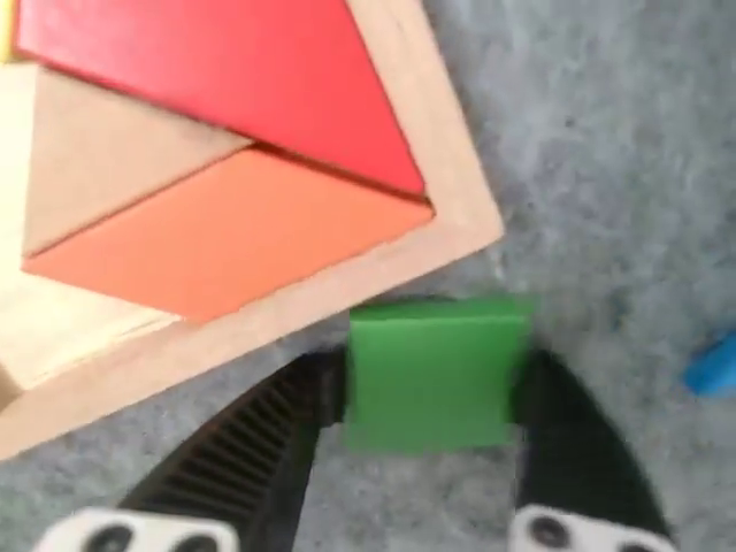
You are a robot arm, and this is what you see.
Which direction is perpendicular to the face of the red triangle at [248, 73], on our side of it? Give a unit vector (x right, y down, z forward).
[0.02, 0.39, -0.92]
